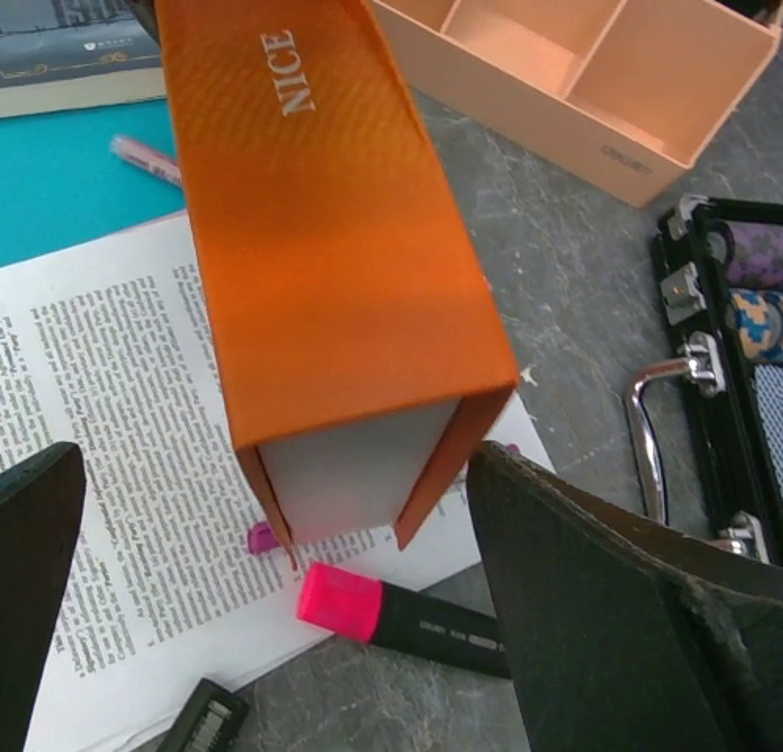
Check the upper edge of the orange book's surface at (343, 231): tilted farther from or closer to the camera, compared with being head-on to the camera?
Farther
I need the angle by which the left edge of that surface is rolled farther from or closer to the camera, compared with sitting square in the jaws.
Farther by 2 degrees
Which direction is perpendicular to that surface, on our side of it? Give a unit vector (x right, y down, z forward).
[0.11, -0.40, -0.91]
